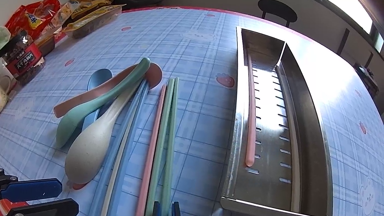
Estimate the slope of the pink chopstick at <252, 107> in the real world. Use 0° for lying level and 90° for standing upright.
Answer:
1°
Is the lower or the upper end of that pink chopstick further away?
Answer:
Upper
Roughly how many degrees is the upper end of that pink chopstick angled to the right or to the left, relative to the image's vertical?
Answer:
0°
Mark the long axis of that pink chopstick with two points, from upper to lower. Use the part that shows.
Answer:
<248, 49> and <248, 166>
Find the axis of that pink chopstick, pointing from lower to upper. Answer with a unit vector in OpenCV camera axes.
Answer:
x=0.23, y=-0.71, z=0.67
